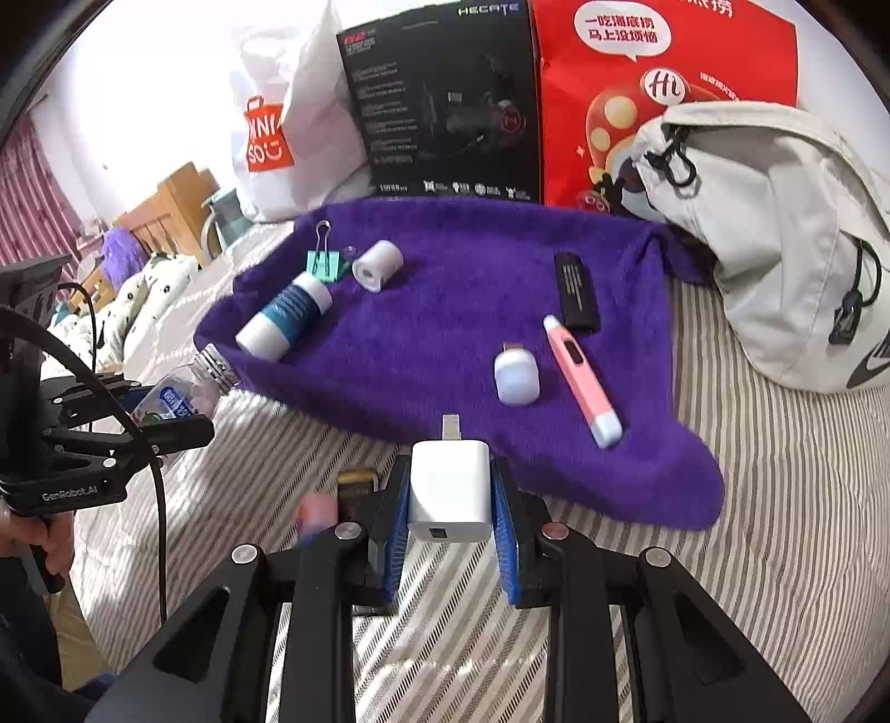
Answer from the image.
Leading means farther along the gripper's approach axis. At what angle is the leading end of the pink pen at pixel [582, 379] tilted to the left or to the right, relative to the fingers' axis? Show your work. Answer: Ends: upper [546, 316]; lower [614, 444]
Axis, lower to upper (right, down, forward): (-0.20, -0.74, 0.65)
Fingers: (0.02, -0.21, 0.98)
Result: Left by 15°.
